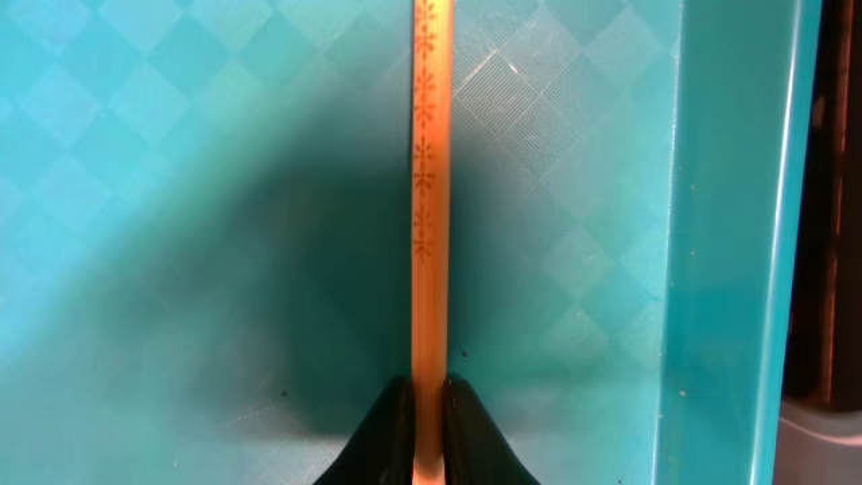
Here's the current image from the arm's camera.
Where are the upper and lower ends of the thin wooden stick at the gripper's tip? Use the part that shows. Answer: <432, 0> and <427, 483>
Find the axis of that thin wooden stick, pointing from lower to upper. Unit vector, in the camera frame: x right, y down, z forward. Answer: (0.01, -1.00, -0.09)
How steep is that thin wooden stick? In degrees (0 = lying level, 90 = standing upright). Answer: 2 degrees.
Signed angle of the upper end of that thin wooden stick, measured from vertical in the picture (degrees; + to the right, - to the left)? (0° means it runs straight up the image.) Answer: 1
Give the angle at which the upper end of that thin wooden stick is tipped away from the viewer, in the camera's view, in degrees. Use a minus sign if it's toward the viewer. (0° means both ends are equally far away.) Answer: -7
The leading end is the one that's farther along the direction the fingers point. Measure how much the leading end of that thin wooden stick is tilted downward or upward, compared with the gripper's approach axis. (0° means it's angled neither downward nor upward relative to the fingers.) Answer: 70 degrees up.
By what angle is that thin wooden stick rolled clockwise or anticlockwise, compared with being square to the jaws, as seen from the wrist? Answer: 0 degrees.
